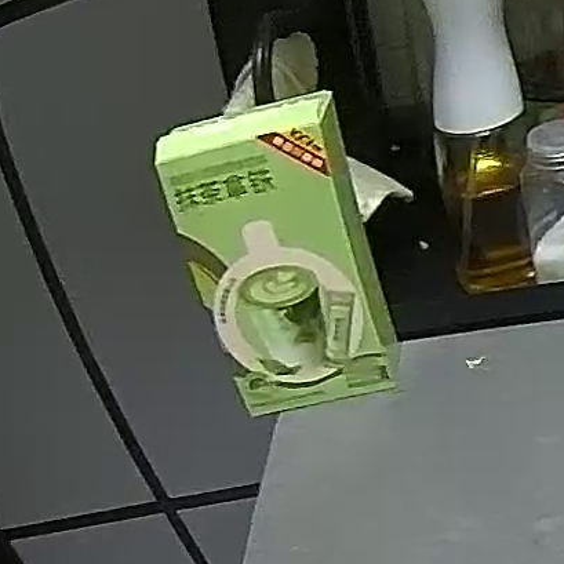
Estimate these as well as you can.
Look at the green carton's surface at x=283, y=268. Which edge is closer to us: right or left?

the right edge

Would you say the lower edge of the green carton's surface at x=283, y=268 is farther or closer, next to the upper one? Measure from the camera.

farther

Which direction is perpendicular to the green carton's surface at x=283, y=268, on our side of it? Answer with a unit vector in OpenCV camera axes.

x=-0.16, y=0.57, z=-0.81

